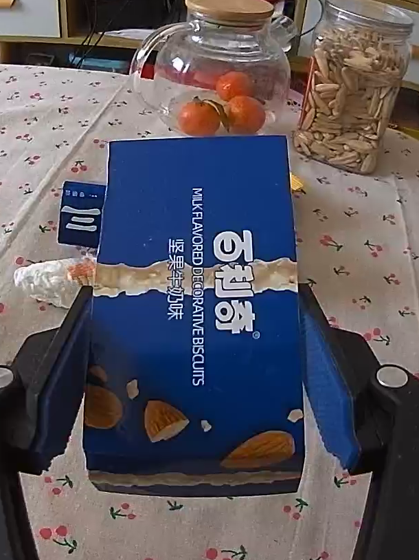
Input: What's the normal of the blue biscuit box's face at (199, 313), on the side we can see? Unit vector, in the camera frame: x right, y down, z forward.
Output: [-0.03, -0.32, -0.95]
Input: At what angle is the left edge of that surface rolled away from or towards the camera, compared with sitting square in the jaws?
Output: away by 4 deg
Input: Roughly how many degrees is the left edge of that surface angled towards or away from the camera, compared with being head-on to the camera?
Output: away by 3 deg
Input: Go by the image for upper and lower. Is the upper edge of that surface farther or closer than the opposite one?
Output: farther
